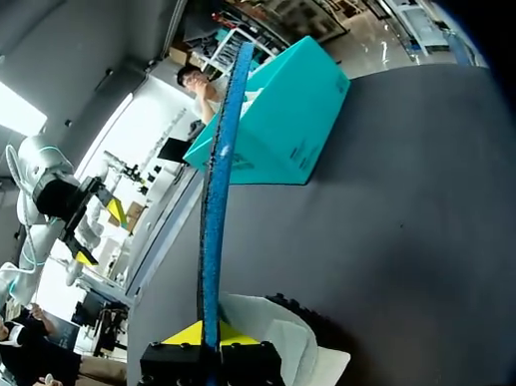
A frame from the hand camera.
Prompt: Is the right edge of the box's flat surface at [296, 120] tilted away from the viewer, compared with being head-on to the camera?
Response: Yes.

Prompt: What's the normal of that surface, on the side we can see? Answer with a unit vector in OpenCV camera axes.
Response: x=0.53, y=0.04, z=-0.85

